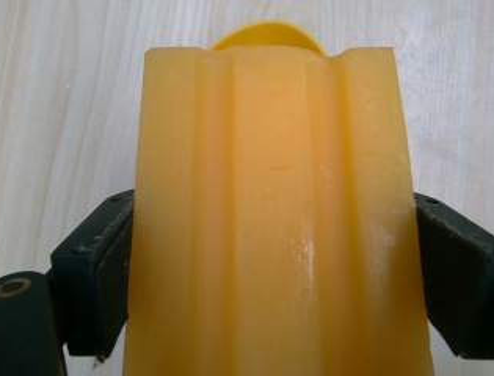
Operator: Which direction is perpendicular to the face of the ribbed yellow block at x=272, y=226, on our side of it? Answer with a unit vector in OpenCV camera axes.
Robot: x=0.02, y=-0.18, z=-0.98
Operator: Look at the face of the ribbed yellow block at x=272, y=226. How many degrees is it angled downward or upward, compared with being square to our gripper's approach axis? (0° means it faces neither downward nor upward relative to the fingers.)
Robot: up by 28°
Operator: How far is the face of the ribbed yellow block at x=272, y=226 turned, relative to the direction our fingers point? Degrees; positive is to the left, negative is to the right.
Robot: 0
